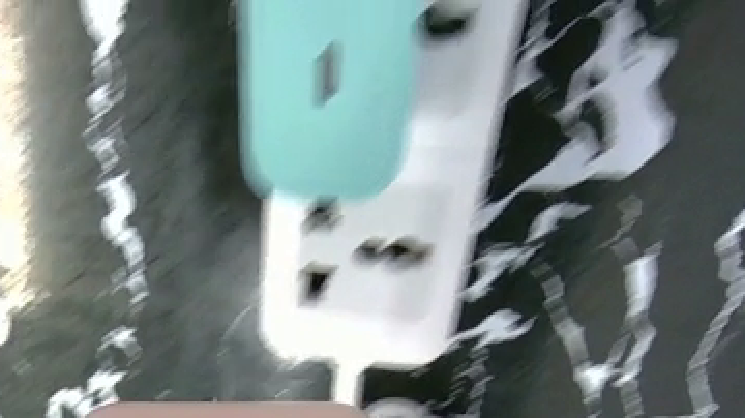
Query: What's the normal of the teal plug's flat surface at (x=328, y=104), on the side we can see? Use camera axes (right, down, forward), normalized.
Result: x=-0.02, y=0.35, z=-0.94
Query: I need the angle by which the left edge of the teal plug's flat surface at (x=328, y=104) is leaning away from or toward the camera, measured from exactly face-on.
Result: 4° away.
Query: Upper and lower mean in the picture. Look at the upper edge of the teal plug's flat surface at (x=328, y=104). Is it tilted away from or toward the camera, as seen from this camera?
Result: Toward.
